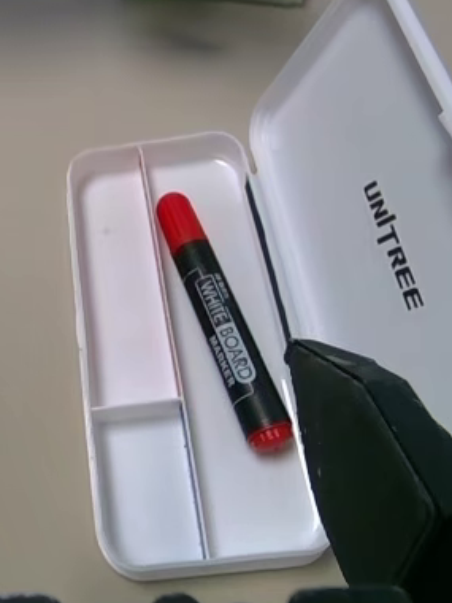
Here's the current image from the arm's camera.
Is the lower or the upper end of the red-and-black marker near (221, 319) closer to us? Lower.
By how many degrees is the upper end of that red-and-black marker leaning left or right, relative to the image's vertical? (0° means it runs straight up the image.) 24° left.
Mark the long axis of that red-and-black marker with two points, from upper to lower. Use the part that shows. (165, 195) and (278, 449)
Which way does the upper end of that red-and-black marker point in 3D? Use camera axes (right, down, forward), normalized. [-0.36, -0.82, 0.45]
